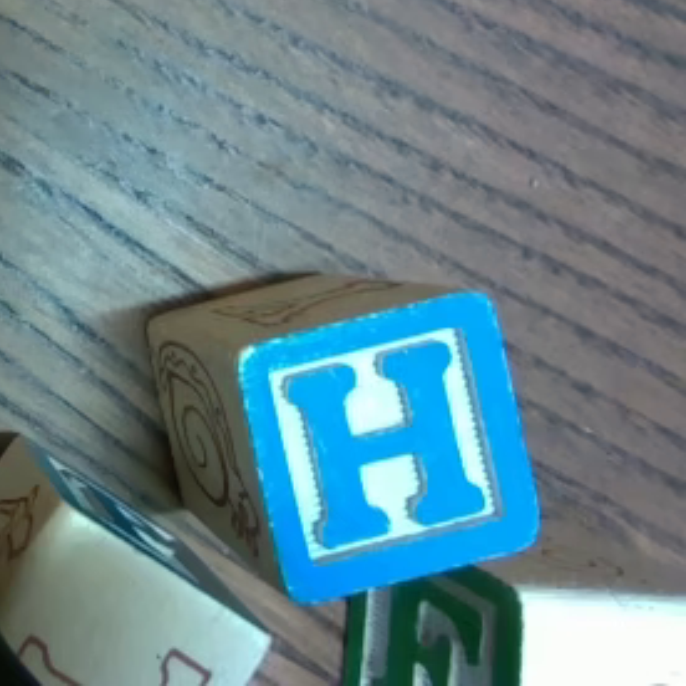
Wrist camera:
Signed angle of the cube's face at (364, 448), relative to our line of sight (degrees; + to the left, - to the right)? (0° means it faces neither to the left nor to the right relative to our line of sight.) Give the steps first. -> Normal (right, down, forward): x=0.50, y=0.13, z=-0.85
Result: -32
